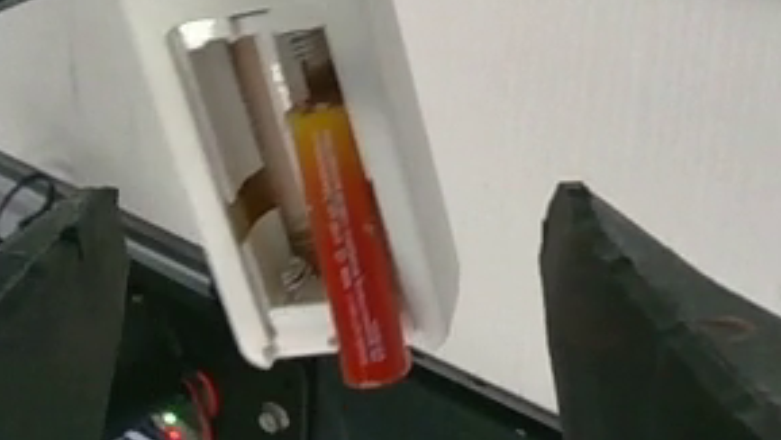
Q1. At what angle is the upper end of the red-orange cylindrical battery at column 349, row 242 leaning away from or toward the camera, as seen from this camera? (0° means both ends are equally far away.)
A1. toward the camera by 22°

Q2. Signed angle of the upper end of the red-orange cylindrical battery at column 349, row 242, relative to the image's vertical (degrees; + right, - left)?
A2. -14

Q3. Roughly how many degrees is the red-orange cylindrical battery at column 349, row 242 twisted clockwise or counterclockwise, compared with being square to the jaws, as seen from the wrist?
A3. counterclockwise by 16°

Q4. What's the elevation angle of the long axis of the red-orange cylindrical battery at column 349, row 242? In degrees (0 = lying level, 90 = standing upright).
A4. 2°

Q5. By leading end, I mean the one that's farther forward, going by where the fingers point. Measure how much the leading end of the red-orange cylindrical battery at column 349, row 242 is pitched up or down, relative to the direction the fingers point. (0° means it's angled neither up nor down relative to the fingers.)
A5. up by 54°

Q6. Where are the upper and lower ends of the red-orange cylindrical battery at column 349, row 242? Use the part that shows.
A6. column 315, row 104 and column 384, row 385

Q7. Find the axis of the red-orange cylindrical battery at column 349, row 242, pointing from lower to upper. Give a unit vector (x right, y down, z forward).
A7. (-0.21, -0.91, -0.36)

